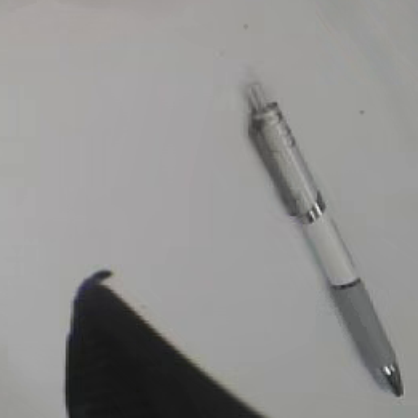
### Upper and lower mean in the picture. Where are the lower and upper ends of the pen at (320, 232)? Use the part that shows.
(398, 396) and (249, 85)

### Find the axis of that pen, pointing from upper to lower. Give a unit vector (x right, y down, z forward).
[0.39, 0.88, 0.29]

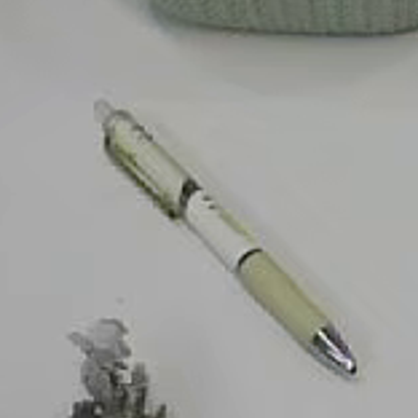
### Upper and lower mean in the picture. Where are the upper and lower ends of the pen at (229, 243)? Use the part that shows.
(94, 106) and (357, 374)

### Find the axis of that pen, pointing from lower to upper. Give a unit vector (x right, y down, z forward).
[-0.55, -0.56, 0.62]

